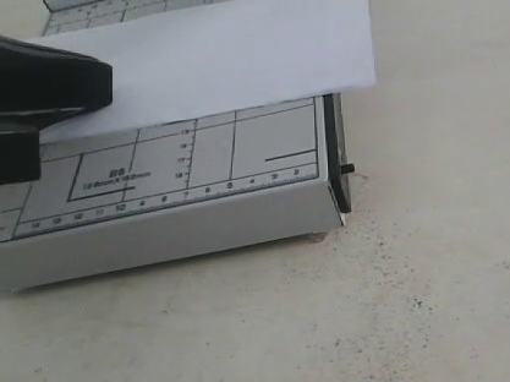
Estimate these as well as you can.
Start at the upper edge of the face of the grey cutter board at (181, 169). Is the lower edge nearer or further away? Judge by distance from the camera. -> nearer
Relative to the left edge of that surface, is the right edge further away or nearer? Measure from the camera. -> nearer
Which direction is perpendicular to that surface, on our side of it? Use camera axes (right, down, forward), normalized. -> (-0.34, -0.67, -0.66)
